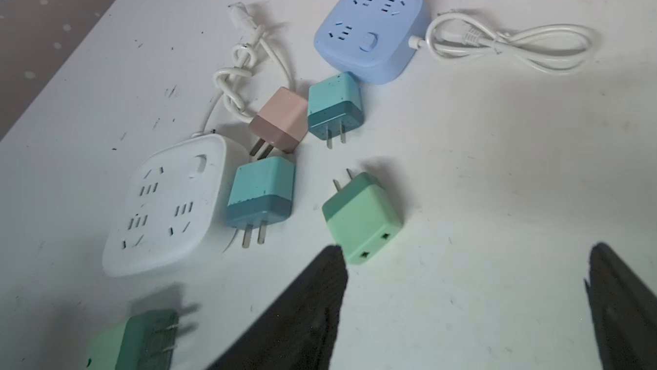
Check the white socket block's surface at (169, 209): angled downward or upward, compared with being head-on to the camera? upward
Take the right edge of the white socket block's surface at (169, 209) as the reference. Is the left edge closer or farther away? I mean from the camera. farther away
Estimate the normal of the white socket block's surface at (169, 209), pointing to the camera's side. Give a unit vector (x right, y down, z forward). (-0.54, -0.27, -0.80)
